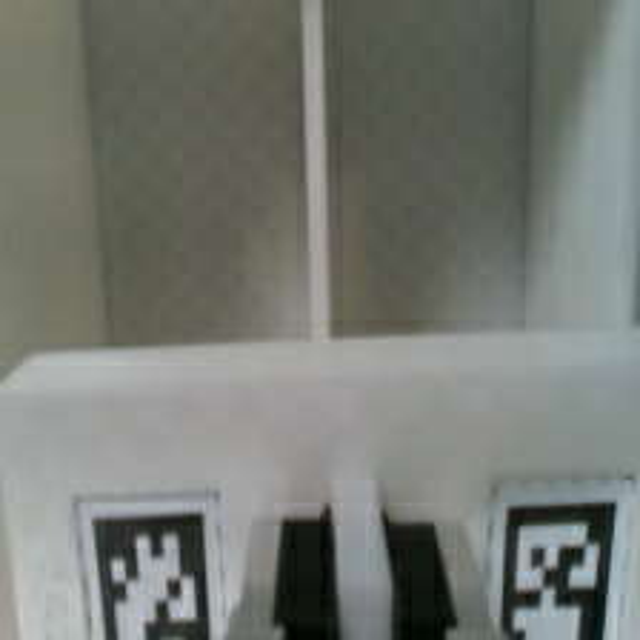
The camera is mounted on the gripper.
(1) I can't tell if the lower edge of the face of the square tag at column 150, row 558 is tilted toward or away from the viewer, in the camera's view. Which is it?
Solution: Away.
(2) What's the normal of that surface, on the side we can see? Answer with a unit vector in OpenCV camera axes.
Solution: (0.03, 0.31, -0.95)
